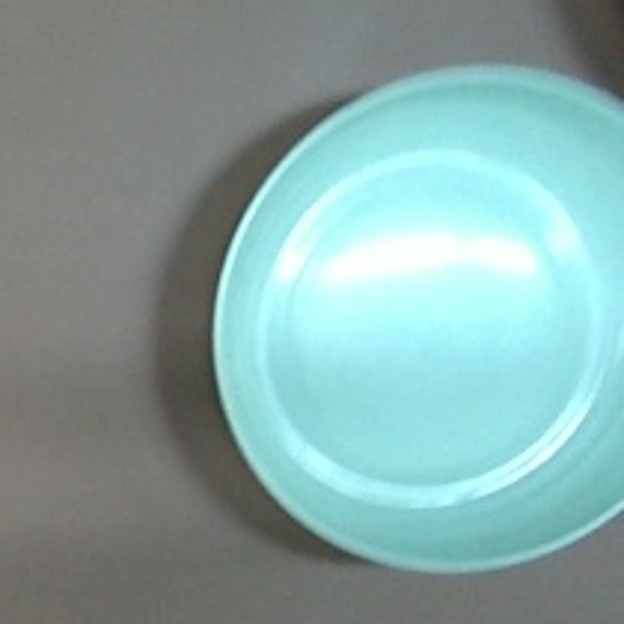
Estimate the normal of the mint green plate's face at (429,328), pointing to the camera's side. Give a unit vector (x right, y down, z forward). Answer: (0.45, 0.00, -0.89)
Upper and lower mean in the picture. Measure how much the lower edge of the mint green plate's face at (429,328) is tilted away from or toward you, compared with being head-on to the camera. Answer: 1° away.
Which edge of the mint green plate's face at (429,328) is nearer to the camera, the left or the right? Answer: Left.
